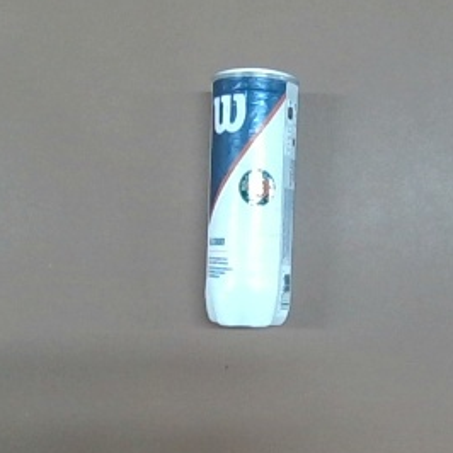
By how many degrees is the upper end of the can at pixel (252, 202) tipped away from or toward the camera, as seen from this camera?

2° away from the camera

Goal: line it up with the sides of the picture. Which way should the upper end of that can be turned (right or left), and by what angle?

Turn it 3° left

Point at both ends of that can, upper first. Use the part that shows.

(258, 68) and (245, 327)

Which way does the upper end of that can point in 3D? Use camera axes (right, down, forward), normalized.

(0.05, -1.00, 0.00)

